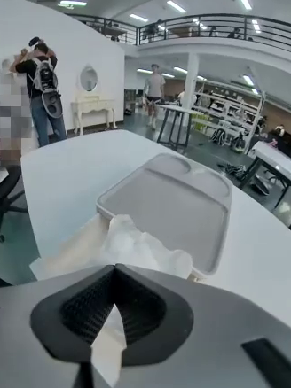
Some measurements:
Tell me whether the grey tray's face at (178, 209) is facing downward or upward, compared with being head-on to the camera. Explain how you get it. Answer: Normal (right, down, forward): x=0.11, y=-0.70, z=-0.71
Result: upward
